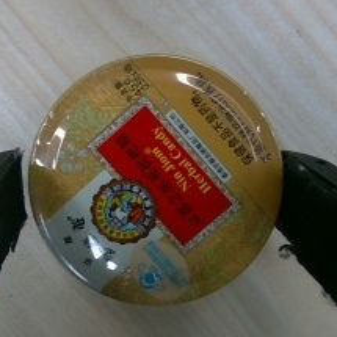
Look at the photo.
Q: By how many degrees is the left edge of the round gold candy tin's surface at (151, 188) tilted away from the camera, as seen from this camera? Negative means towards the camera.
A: -5
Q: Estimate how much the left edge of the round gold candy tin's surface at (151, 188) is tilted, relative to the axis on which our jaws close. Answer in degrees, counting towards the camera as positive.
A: 0
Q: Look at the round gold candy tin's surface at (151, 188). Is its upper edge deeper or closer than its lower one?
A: Closer.
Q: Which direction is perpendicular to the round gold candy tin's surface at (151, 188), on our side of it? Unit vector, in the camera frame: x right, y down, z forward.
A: (0.14, 0.11, -0.98)
